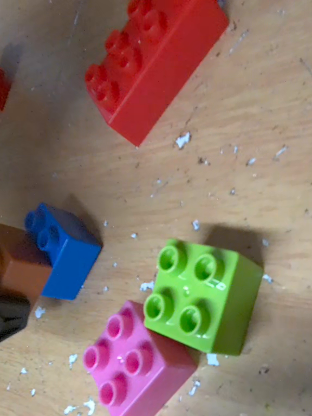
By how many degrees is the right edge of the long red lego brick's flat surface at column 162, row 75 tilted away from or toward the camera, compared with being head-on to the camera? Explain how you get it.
Normal (right, down, forward): [0.36, 0.57, -0.74]
Result: Away from the camera by 23°

